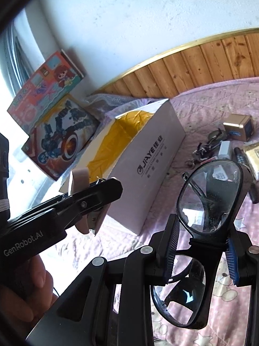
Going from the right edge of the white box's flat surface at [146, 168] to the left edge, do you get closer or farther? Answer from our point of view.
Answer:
Closer
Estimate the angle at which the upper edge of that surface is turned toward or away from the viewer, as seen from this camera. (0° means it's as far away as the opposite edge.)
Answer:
Away by 1°
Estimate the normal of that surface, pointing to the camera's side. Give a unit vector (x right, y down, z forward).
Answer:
[0.66, 0.01, -0.75]
